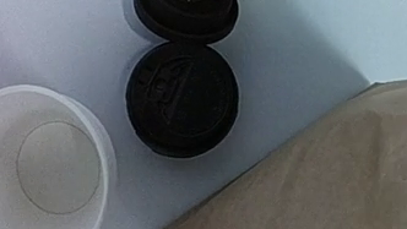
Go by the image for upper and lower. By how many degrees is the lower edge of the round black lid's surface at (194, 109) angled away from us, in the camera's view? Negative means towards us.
-7

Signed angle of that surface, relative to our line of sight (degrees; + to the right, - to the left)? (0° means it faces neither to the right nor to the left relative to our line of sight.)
5

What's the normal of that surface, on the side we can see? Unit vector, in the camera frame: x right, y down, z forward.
(0.10, -0.12, -0.99)

